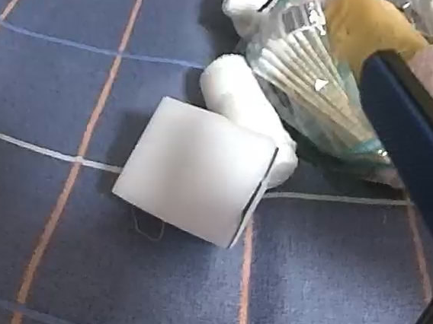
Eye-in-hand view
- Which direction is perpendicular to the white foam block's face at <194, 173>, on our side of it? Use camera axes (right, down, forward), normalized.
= x=-0.13, y=-0.24, z=-0.96
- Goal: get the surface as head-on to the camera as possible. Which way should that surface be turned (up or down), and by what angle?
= turn it 13 degrees down
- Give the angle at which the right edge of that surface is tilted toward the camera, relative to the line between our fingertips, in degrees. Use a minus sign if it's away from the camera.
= 14
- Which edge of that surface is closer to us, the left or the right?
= right
